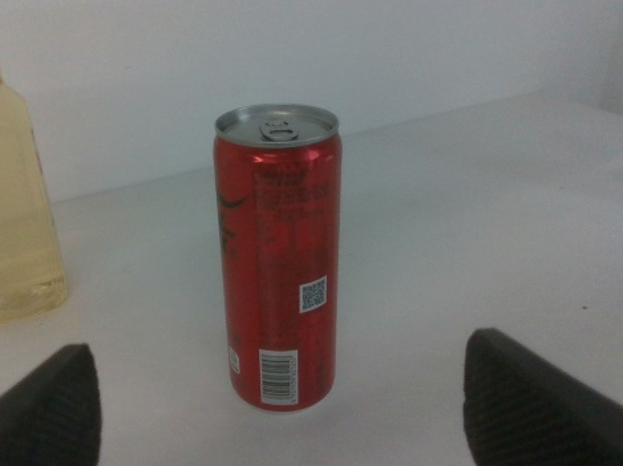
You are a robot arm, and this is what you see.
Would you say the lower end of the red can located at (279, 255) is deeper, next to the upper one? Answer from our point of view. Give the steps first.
Ends: lower (283, 411); upper (274, 104)
Axis, upper to lower (right, down, forward): (0.00, 0.86, 0.52)
Result: yep
